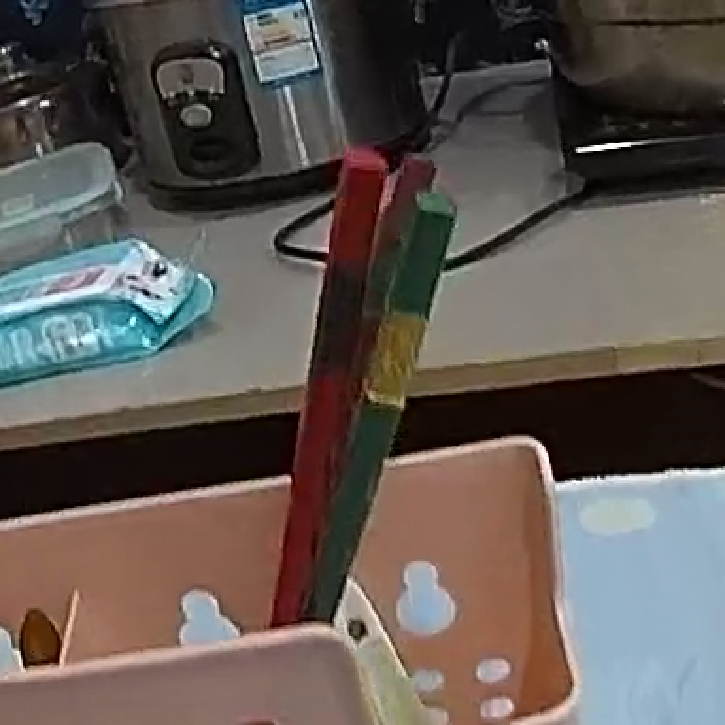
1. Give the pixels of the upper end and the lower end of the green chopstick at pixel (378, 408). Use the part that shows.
(439, 192) and (315, 625)
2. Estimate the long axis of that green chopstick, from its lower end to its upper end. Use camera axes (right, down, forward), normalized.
x=0.22, y=-0.83, z=-0.51
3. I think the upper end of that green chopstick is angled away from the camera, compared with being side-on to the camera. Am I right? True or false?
false
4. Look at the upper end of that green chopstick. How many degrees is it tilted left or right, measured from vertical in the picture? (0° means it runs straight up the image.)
right by 16°
